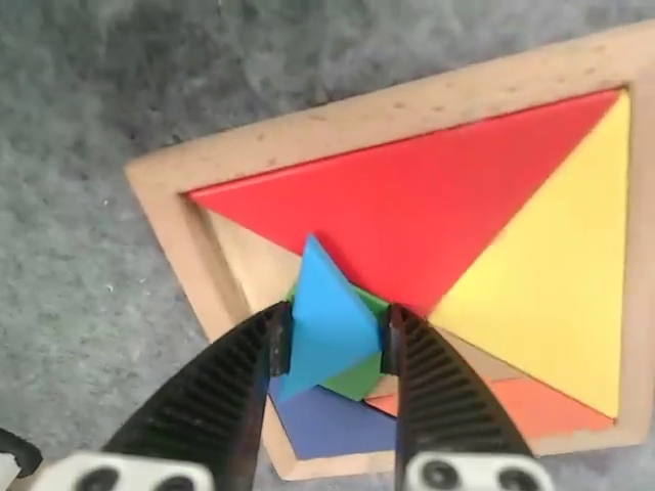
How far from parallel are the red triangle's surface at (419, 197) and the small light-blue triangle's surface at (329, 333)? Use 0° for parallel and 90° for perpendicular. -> 10 degrees.
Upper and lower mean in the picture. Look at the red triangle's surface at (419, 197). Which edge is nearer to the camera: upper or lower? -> Upper.
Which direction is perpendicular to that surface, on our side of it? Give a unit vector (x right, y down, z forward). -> x=-0.07, y=0.48, z=-0.87
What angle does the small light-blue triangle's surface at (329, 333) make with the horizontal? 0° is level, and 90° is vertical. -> 11 degrees.
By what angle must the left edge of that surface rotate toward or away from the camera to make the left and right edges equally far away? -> Turn it 12 degrees toward the camera.
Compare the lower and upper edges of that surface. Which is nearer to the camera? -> Upper.
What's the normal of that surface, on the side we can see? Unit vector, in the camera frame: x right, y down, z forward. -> x=-0.19, y=0.36, z=-0.92
